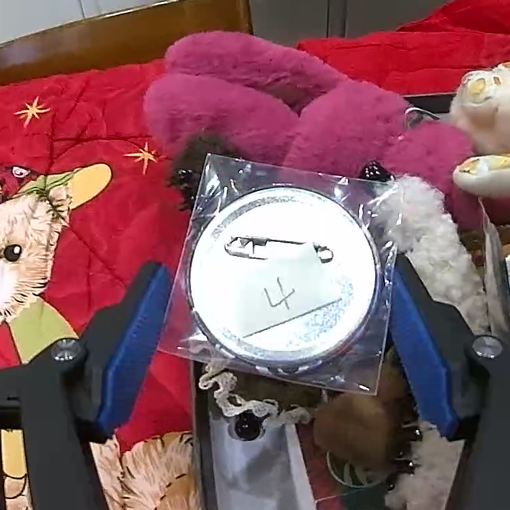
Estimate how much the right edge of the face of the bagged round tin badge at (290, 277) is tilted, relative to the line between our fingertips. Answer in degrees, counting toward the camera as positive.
6
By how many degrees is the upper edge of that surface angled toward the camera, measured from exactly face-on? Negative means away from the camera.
-4
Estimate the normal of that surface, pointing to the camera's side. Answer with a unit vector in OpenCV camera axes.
x=-0.14, y=-0.12, z=-0.98
